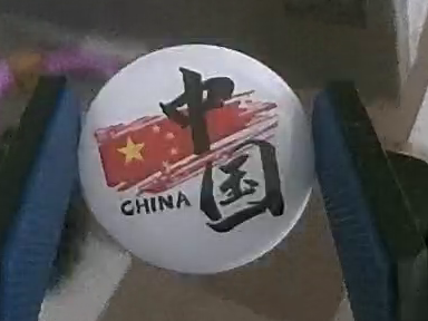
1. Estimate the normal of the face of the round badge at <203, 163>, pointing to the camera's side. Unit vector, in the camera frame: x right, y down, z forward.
(0.04, -0.17, -0.98)
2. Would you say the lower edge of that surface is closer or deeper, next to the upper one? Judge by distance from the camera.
closer
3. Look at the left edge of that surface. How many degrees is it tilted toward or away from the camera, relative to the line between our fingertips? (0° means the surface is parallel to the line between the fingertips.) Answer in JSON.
{"direction": "toward", "degrees": 1}
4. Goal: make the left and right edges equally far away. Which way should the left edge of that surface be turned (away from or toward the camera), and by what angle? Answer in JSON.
{"turn": "away", "degrees": 2}
